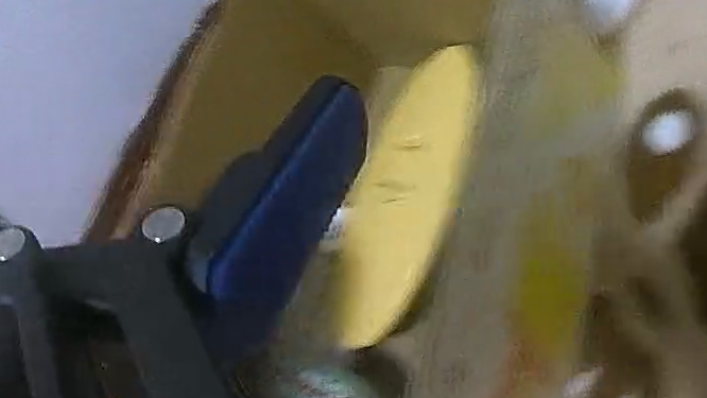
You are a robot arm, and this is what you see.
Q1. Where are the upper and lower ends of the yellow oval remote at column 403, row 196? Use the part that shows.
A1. column 464, row 44 and column 349, row 348

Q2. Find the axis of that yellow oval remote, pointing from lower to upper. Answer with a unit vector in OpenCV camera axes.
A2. [0.39, -0.91, 0.09]

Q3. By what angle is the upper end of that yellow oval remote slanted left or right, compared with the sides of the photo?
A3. right by 21°

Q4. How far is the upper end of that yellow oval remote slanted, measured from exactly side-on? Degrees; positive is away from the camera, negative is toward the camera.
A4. 8

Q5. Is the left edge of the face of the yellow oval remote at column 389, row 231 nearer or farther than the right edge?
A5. farther

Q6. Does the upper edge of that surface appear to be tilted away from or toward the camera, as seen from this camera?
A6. away from the camera

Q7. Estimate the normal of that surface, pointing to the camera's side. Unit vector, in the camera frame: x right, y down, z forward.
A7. [-0.64, -0.32, -0.70]

